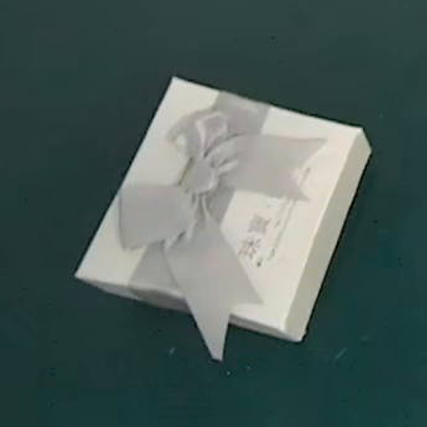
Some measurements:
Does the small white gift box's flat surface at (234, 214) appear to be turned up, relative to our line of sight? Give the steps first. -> Normal (right, down, forward): [-0.34, -0.28, -0.90]
Result: yep
